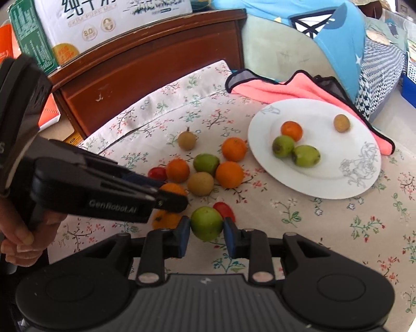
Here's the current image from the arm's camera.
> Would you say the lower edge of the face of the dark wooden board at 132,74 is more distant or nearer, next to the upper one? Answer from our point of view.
More distant
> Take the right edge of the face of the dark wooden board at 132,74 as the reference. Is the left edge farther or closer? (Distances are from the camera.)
Closer
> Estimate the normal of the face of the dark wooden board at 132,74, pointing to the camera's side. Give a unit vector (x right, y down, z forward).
(0.57, 0.53, -0.63)
